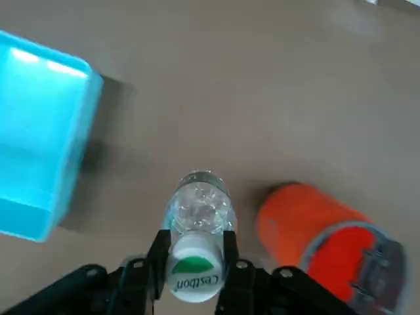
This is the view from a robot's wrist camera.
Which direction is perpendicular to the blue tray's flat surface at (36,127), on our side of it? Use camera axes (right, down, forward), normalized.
(0.11, 0.16, -0.98)
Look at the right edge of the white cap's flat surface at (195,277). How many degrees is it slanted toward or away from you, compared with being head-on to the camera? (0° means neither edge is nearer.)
Toward me by 4°.
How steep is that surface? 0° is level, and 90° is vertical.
7°.
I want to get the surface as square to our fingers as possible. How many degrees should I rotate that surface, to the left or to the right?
Turn it to the left by 1°.
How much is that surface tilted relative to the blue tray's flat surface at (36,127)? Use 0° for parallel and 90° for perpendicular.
7°.
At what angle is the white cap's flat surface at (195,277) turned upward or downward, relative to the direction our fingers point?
Downward by 6°.
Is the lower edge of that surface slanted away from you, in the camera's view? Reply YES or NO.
YES
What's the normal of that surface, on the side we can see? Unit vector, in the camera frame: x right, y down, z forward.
(0.00, 0.21, -0.98)
